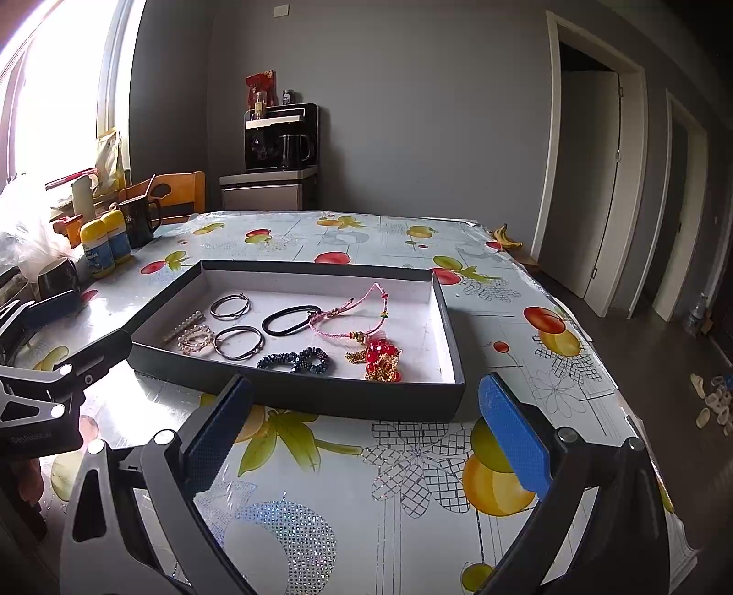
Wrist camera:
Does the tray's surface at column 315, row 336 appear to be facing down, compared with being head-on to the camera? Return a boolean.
false
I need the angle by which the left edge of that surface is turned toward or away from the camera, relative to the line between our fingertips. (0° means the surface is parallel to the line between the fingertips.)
2 degrees toward the camera
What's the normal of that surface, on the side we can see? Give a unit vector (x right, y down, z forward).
[0.04, -0.86, -0.51]
